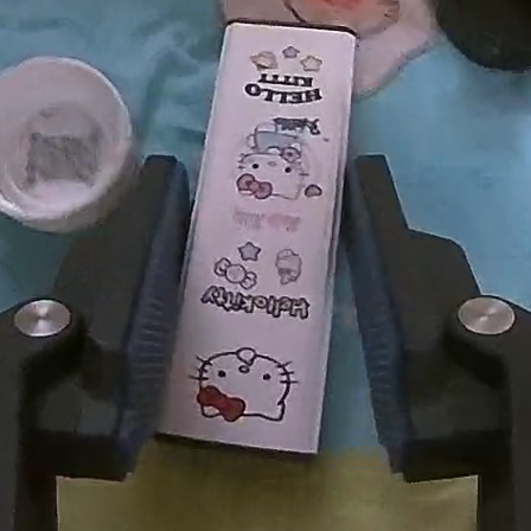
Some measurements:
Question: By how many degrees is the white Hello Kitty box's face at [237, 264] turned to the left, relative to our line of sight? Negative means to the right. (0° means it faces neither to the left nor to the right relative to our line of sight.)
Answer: 3

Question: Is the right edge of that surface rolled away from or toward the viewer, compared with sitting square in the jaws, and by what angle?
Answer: toward by 1°

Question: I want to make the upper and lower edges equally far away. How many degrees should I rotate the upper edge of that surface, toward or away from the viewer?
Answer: turn it toward the viewer by 15°

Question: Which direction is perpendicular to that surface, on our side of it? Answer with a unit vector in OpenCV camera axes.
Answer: (-0.02, -0.26, -0.97)

